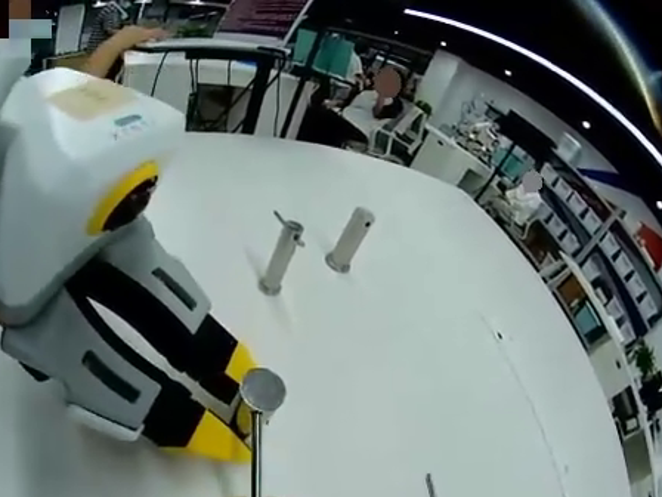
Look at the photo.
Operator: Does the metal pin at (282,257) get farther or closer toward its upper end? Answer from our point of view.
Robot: closer
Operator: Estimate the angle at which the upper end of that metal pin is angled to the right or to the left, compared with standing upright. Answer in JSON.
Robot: {"direction": "right", "degrees": 1}
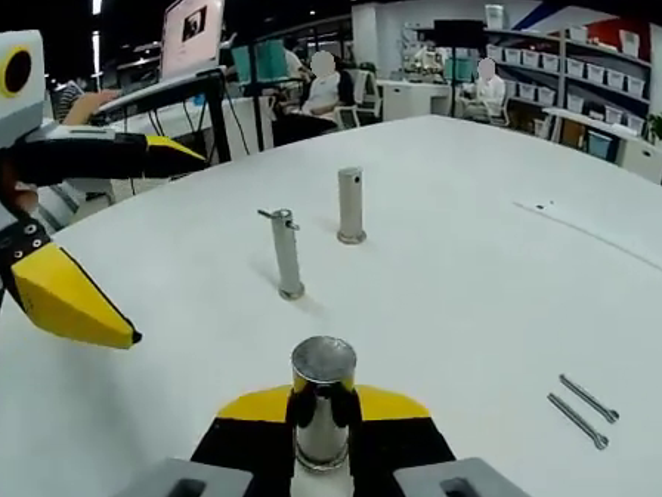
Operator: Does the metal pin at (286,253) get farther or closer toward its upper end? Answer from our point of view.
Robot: closer
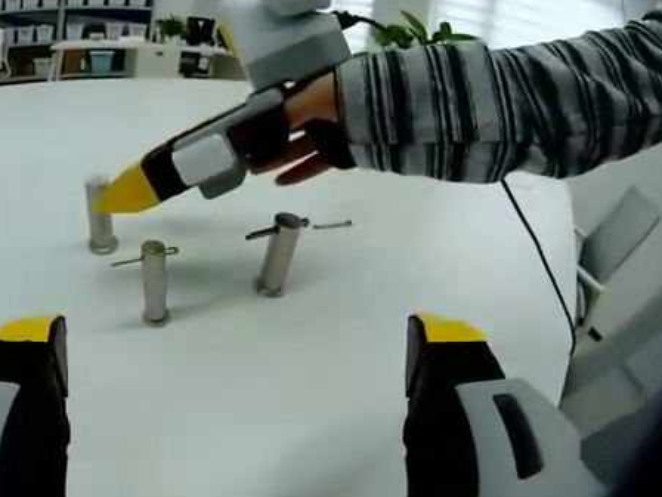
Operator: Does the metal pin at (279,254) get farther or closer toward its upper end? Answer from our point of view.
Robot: closer
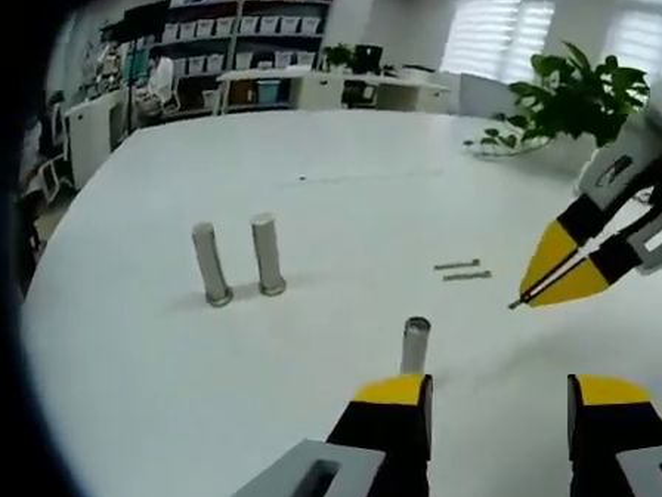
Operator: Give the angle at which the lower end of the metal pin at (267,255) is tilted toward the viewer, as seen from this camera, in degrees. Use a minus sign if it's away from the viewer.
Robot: -33
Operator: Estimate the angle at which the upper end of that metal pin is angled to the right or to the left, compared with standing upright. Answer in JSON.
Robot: {"direction": "left", "degrees": 1}
